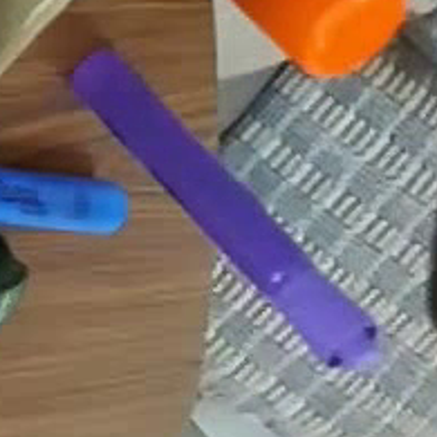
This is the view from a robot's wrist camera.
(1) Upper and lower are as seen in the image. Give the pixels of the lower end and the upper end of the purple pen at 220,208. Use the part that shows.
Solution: 369,366 and 82,60
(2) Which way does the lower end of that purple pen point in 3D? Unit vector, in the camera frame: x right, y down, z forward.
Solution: (0.61, 0.69, -0.39)
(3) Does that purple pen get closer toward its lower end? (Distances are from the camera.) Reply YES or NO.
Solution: YES
